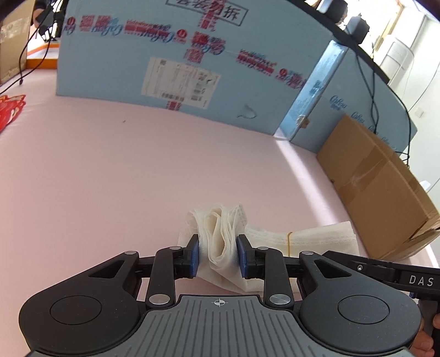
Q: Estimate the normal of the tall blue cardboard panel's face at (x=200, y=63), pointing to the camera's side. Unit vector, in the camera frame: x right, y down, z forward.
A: [0.19, 0.70, -0.69]
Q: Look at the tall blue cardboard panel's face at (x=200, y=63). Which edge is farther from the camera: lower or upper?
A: The lower edge.
